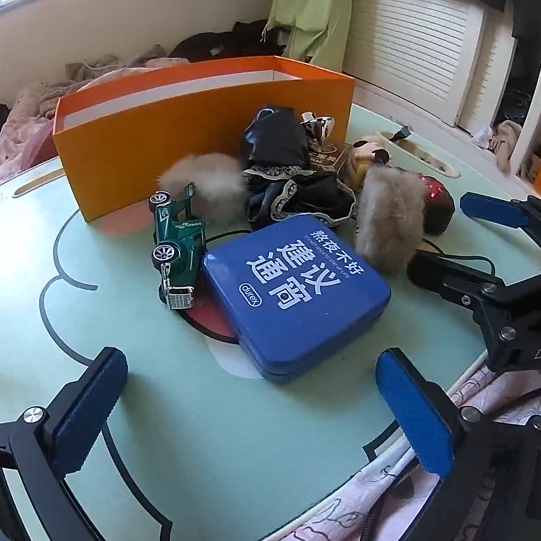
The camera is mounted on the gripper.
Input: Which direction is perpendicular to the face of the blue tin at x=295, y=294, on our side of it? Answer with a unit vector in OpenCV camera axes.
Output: x=0.05, y=-0.63, z=-0.78
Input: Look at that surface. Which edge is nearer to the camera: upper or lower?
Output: Lower
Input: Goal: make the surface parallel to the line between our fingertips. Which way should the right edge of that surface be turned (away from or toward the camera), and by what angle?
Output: Turn it away from the camera by 1 degree
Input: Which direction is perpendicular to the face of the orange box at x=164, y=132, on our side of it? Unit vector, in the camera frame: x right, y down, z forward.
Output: x=0.55, y=0.67, z=-0.50
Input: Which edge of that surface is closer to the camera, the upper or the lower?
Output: Upper
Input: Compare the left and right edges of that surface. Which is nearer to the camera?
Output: Left
